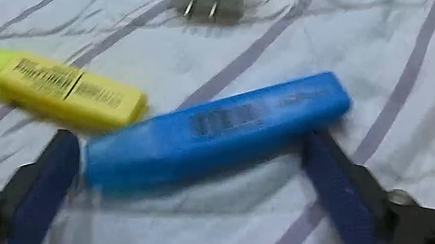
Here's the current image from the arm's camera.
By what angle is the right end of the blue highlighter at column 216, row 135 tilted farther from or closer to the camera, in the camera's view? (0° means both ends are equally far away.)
Farther from the camera by 8°
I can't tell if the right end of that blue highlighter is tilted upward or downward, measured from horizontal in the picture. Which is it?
Upward
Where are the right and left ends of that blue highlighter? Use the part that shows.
column 345, row 86 and column 83, row 173
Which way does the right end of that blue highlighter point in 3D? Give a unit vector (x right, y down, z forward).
[0.94, -0.31, 0.13]
